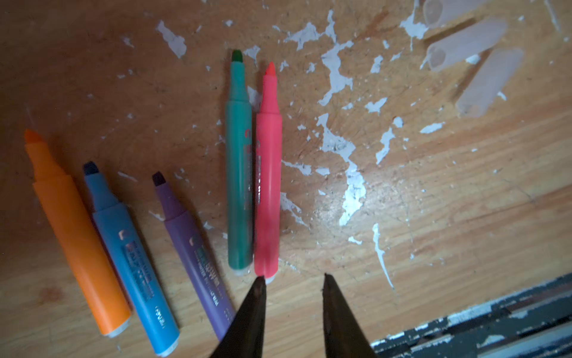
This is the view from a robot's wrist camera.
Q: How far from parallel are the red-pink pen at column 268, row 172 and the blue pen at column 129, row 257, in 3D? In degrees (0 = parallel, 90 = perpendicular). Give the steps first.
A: Ends: lower column 266, row 283; upper column 270, row 62
Axis, upper to lower (right, down, forward): x=-0.03, y=0.98, z=0.19
Other ends: upper column 87, row 162; lower column 170, row 353
Other axis, lower to upper: x=-0.29, y=-0.94, z=-0.18
Result: 19°
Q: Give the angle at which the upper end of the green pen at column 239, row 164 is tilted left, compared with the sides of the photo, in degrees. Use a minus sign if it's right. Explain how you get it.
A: Ends: upper column 238, row 50; lower column 241, row 275
Result: 1
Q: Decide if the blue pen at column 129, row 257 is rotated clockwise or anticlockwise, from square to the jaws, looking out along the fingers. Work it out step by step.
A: Ends: upper column 87, row 162; lower column 170, row 353
Axis, lower to upper (right, down, forward): x=-0.29, y=-0.94, z=-0.18
Fingers: x=0.01, y=-0.48, z=0.88
Result: Anticlockwise
